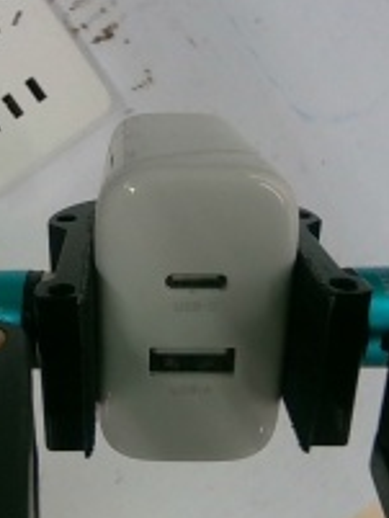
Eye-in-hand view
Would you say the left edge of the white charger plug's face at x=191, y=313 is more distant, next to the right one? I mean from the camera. No
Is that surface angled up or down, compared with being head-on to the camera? Down
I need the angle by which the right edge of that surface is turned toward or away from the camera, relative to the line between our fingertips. Away by 1 degree
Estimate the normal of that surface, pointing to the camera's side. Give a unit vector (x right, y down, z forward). (0.14, 0.37, -0.92)
